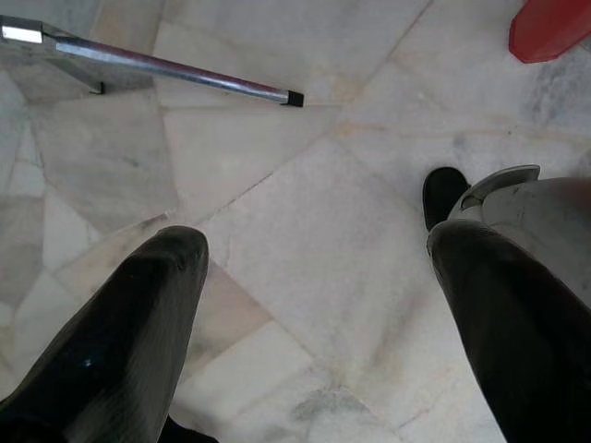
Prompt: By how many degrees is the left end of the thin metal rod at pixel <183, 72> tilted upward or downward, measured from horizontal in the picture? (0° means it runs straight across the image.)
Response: upward by 13 deg

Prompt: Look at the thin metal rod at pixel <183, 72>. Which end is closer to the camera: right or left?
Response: the left end

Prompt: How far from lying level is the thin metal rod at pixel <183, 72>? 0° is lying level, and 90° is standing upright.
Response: 58 deg

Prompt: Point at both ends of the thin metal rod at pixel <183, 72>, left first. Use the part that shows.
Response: <49, 40> and <292, 98>

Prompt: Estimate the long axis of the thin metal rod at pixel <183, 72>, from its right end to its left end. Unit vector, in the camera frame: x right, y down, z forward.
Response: x=-0.72, y=0.05, z=-0.69

